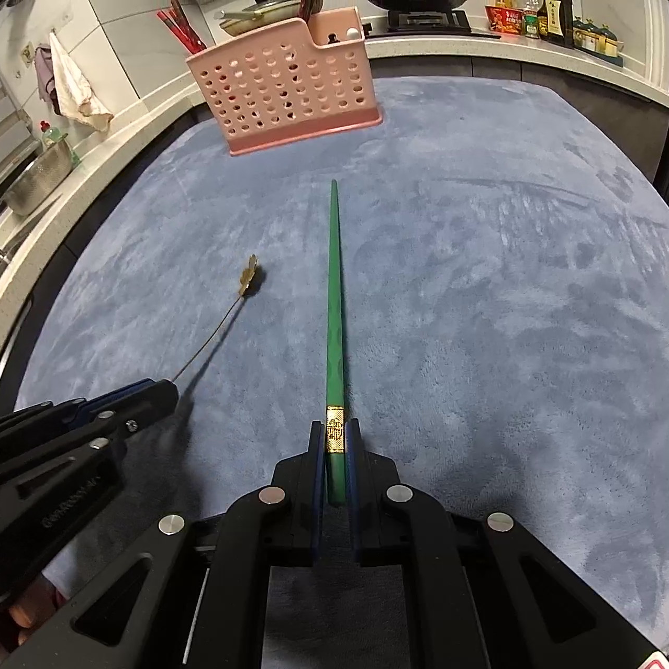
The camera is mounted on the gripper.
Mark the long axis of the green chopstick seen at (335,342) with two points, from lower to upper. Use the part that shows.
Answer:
(335,505) and (334,180)
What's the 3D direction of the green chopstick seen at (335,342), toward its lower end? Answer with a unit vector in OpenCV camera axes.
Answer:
x=0.00, y=0.77, z=-0.63
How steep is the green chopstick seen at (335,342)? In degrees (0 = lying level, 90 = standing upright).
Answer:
7°
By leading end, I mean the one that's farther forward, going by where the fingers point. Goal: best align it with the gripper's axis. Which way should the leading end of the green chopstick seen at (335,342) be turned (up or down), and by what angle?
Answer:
Turn it down by 39°
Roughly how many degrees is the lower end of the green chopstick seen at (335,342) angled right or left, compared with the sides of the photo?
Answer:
0°
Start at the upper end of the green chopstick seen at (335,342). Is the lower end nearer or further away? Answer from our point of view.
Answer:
Nearer
